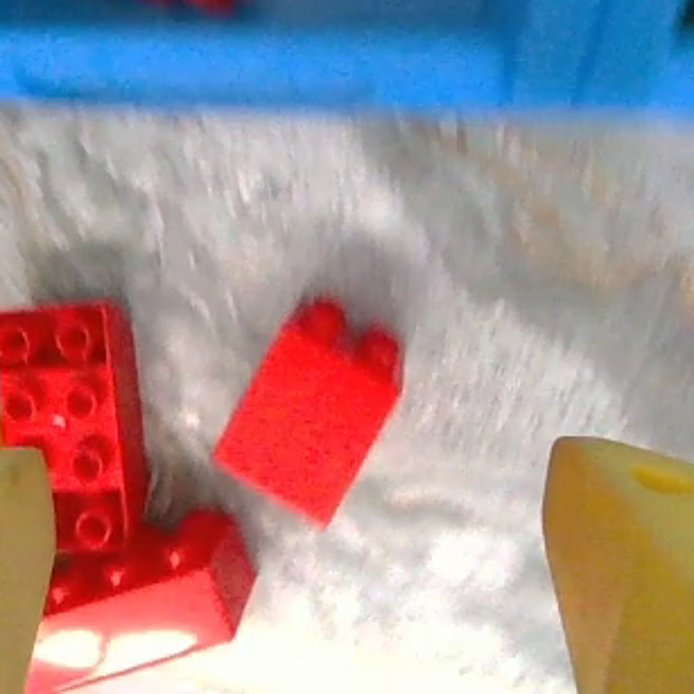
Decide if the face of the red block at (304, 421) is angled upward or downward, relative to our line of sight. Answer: Down
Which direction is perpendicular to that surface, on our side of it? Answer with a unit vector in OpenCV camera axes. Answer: (-0.07, 0.21, -0.97)
